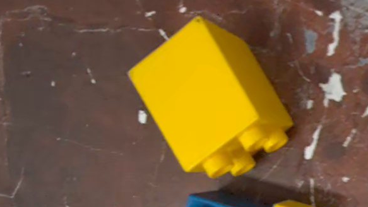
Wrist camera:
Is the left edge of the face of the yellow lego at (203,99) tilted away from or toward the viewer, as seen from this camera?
Away
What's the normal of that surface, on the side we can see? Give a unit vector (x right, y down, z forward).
[-0.57, -0.08, -0.82]
